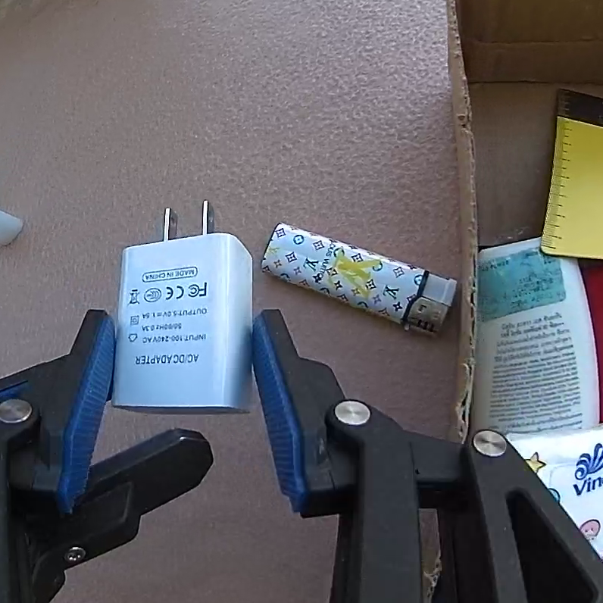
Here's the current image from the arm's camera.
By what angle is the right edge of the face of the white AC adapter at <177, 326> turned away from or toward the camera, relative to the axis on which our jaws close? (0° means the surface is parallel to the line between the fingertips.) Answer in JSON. {"direction": "toward", "degrees": 21}
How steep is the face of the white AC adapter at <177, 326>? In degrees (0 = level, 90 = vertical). 7 degrees
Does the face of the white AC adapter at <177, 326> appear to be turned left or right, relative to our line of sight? left
